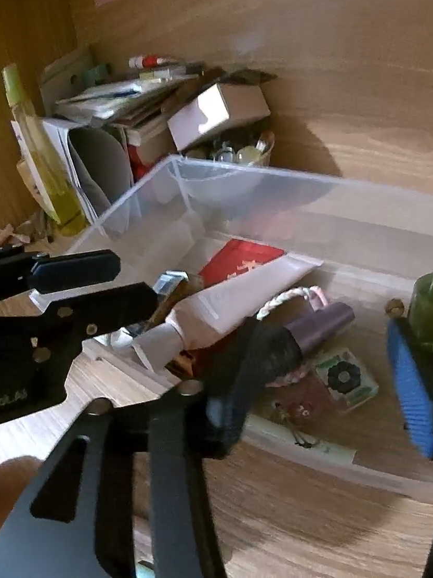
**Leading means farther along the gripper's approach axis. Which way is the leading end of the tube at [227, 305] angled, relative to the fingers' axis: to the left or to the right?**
Right.

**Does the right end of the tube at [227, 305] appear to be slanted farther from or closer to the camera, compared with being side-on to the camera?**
Farther.

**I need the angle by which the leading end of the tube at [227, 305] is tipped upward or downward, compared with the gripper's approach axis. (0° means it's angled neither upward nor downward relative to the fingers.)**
Up by 9 degrees.

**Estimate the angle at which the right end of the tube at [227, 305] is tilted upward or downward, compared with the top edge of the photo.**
Up by 31 degrees.

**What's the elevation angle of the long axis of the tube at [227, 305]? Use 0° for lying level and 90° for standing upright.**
18 degrees.

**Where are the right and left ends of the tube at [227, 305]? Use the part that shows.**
[315, 251] and [139, 358]

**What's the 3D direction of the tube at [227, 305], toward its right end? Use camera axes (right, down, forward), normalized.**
x=0.76, y=-0.42, z=0.49

